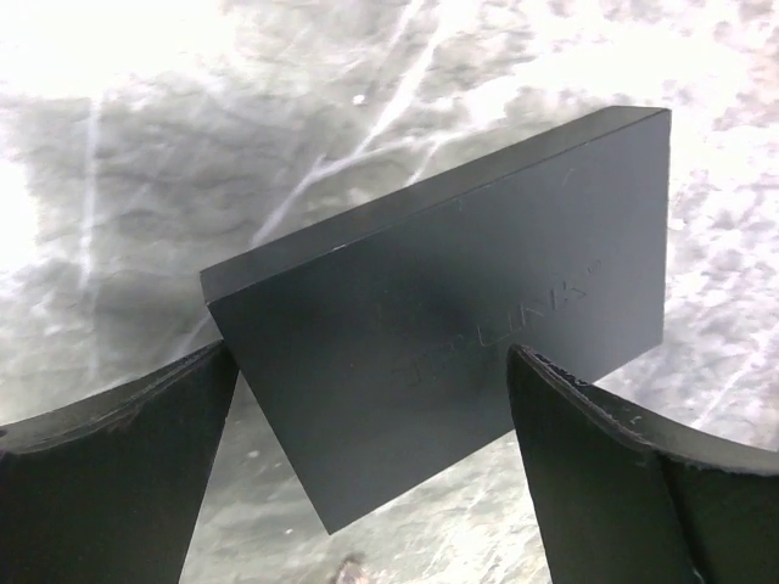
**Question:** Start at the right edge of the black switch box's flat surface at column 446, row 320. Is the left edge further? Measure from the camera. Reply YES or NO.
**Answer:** NO

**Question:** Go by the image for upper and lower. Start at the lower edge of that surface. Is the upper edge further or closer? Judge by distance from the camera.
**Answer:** Closer.

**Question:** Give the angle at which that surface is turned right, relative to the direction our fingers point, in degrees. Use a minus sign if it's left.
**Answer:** 27

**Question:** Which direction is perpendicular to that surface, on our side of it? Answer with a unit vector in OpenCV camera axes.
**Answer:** [0.40, 0.35, -0.85]

